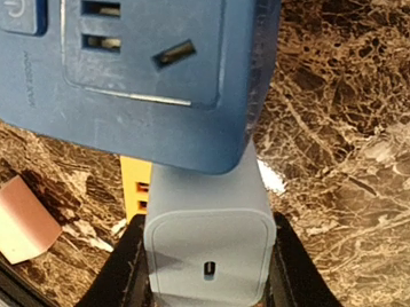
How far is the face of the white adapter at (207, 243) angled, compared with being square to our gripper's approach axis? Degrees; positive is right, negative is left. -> 1
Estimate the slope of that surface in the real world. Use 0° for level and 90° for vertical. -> 13 deg
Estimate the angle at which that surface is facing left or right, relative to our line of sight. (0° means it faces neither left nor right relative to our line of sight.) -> right by 1 deg
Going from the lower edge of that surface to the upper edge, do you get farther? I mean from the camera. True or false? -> false
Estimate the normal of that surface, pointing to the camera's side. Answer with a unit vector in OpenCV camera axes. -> x=0.00, y=0.58, z=-0.82
